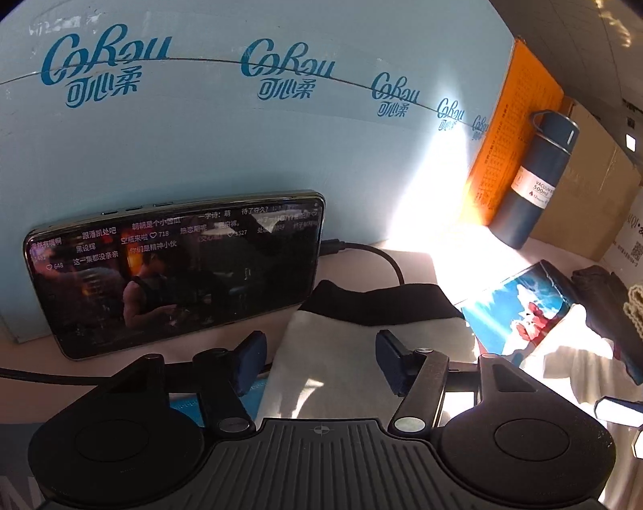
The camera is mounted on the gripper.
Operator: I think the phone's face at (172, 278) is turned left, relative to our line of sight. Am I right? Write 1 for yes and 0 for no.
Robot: 0
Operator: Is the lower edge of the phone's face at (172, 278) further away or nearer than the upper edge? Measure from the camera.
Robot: further away
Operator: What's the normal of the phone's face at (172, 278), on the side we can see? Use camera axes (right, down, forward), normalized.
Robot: [0.56, 0.42, -0.72]
